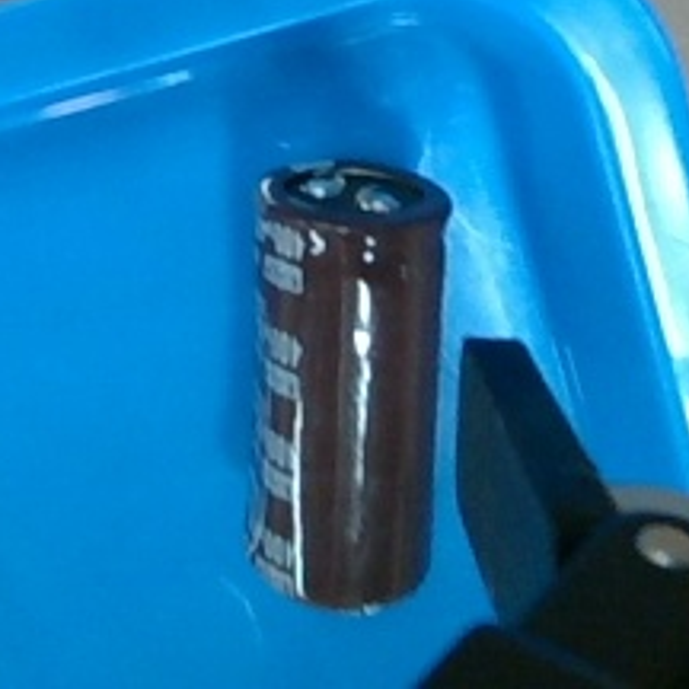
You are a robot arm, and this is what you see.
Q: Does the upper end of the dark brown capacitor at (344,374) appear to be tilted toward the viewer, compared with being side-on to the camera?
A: Yep
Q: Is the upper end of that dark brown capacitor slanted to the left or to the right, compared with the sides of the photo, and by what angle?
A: 1° to the right
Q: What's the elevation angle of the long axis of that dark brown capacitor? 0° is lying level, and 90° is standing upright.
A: 3°
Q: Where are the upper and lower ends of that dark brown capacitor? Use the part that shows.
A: (346,162) and (342,609)
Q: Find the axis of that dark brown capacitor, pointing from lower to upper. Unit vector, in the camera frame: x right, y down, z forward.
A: x=0.03, y=-0.88, z=-0.47
